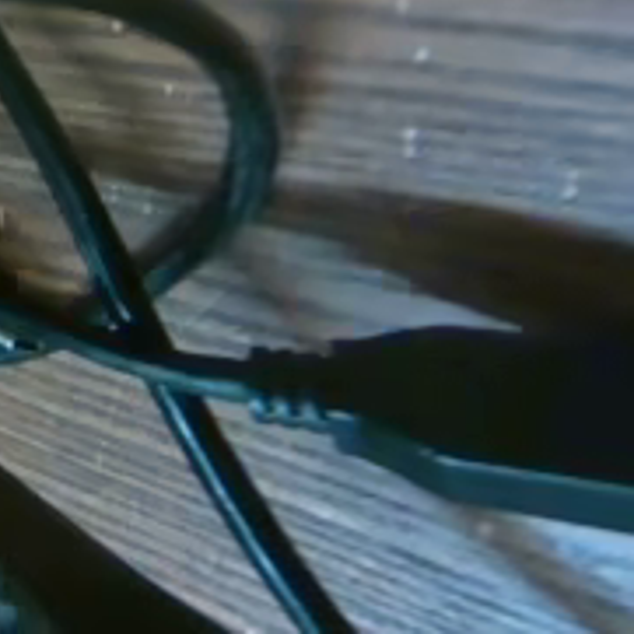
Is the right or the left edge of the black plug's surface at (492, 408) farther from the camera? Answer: Left.
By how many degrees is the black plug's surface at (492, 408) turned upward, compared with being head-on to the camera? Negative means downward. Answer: 27
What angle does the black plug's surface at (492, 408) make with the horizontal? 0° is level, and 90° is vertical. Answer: 56 degrees.
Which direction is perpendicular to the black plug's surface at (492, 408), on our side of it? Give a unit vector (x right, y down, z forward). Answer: x=-0.22, y=-0.50, z=-0.84
